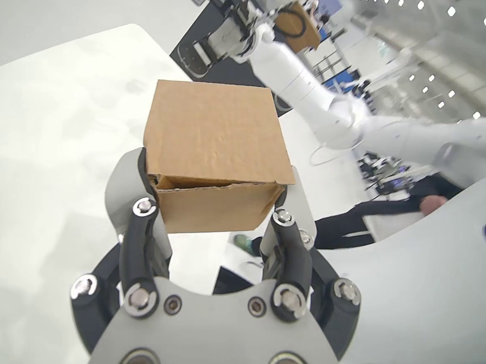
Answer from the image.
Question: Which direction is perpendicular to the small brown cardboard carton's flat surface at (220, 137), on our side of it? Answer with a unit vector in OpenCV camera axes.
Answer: (0.21, -0.44, -0.87)

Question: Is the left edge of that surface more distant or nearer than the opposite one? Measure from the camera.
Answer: nearer

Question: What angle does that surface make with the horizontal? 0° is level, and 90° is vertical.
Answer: 36 degrees

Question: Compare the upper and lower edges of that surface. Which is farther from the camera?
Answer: upper

